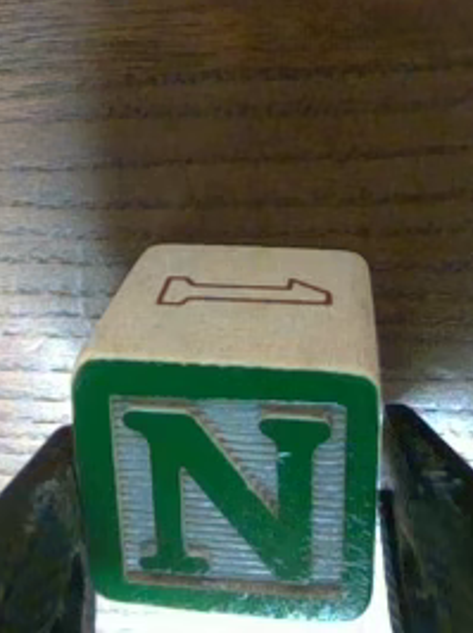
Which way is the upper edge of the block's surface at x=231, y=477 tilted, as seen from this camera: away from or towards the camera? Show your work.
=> Normal (right, down, forward): x=-0.11, y=0.40, z=-0.91
Result: towards the camera
